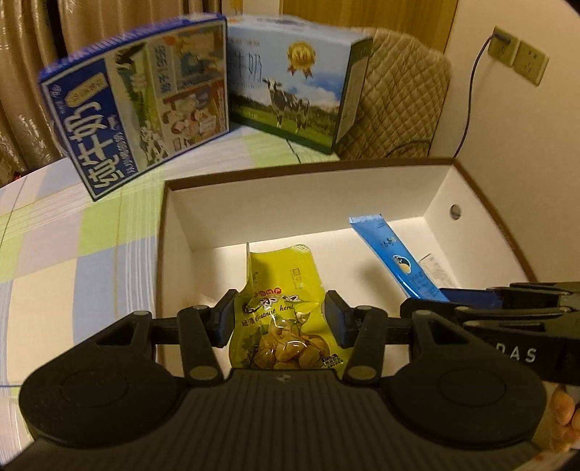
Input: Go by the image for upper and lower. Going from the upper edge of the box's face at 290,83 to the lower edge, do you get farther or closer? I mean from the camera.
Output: Farther.
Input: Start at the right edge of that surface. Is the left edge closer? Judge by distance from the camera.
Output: No.
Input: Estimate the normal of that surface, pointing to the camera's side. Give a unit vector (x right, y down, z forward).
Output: x=-0.48, y=0.68, z=-0.55
